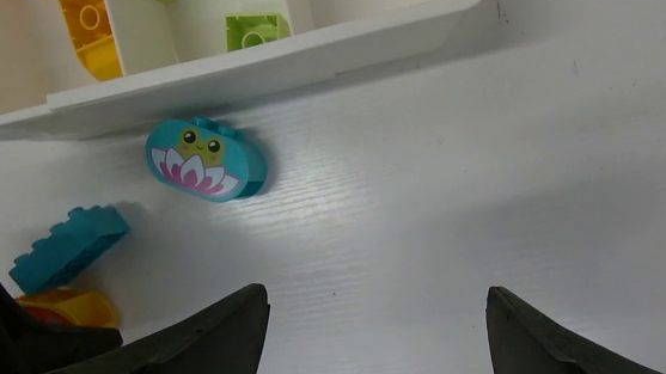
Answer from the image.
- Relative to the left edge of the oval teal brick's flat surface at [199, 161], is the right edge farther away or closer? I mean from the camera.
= Closer.
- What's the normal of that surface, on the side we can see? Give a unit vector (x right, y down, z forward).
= x=-0.18, y=0.02, z=-0.98
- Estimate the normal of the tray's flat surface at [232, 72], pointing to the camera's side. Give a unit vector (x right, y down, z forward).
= x=0.23, y=0.97, z=0.05
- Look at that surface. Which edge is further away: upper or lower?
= Lower.
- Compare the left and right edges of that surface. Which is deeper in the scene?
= Right.
